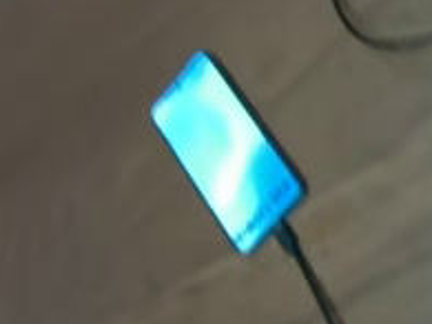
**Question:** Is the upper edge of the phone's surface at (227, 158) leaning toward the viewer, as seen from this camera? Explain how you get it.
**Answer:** Normal (right, down, forward): x=-0.71, y=-0.13, z=-0.70
Result: No

